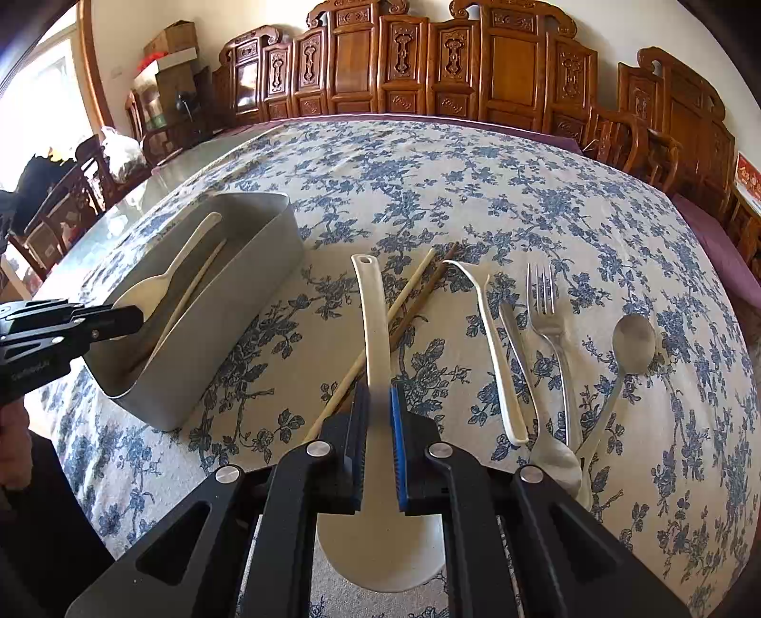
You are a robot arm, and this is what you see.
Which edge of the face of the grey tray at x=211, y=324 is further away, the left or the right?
Right
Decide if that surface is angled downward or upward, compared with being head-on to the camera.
Down
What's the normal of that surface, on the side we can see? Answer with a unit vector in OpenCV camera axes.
[0.92, 0.26, -0.28]
